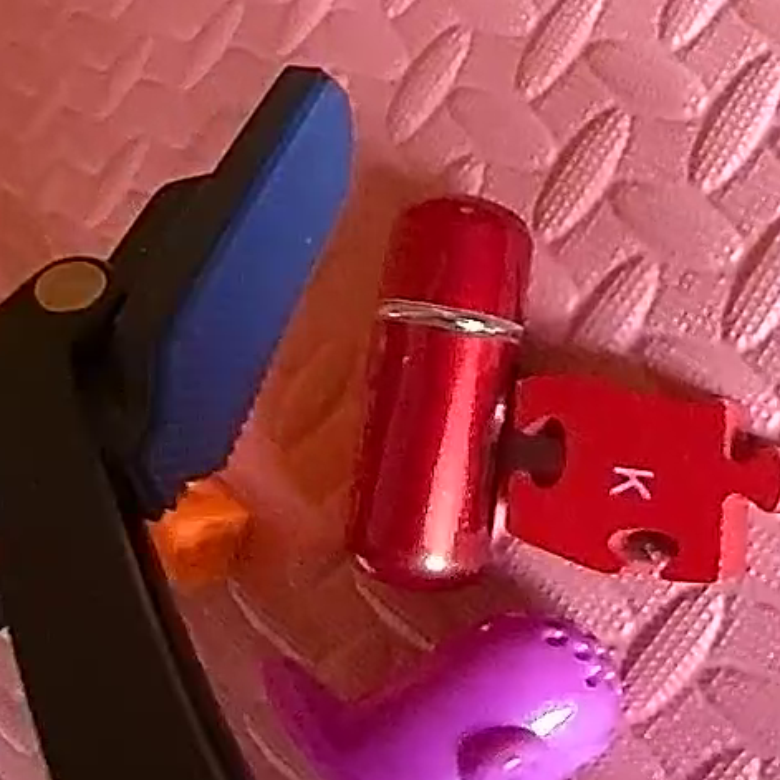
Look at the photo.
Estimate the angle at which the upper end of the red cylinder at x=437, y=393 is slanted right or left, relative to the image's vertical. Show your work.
Ends: upper x=467, y=196; lower x=412, y=588
Result: 8° right

